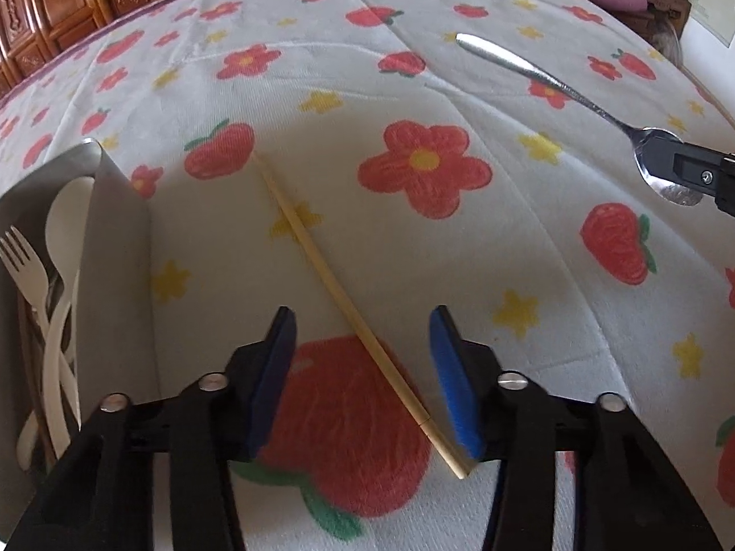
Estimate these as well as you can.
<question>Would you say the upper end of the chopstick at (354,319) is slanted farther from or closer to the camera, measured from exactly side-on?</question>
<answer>farther</answer>
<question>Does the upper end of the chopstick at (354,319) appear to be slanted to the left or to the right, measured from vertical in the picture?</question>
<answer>left</answer>
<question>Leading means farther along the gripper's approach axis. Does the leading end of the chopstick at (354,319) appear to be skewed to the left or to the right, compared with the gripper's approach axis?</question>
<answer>left</answer>
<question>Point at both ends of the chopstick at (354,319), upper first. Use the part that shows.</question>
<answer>(253,152) and (465,477)</answer>
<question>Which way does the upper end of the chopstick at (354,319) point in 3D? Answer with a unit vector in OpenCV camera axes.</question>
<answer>x=-0.53, y=-0.76, z=0.37</answer>
